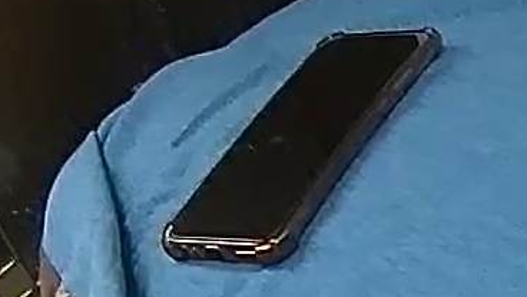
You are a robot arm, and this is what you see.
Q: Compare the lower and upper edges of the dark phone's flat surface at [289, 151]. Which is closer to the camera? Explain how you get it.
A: Normal (right, down, forward): x=-0.39, y=-0.78, z=-0.49
Result: lower
